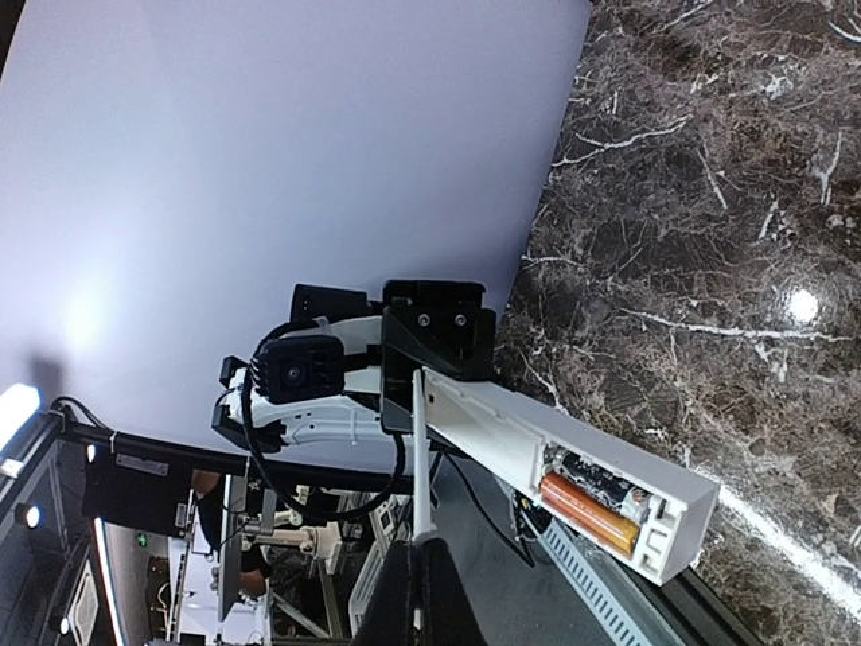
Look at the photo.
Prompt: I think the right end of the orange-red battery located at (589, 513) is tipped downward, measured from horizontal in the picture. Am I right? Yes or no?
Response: yes

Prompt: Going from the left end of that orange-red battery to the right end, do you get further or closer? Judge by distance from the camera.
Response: closer

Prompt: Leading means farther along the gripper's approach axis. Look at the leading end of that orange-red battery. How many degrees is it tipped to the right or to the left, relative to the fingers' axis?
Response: 27 degrees left

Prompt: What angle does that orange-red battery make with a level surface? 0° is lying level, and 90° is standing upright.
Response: 8 degrees

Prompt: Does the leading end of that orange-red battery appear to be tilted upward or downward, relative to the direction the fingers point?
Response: down

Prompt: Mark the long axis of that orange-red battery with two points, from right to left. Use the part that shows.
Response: (638, 544) and (541, 481)

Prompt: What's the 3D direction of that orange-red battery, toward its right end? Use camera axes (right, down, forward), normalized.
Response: x=0.47, y=0.18, z=-0.87

